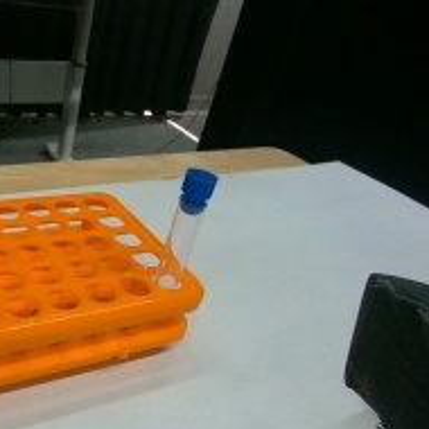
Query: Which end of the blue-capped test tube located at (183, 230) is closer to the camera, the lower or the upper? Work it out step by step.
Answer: Ends: upper (203, 170); lower (165, 287)
Axis, lower to upper (right, down, forward): (0.28, -0.83, -0.49)
Result: Upper.
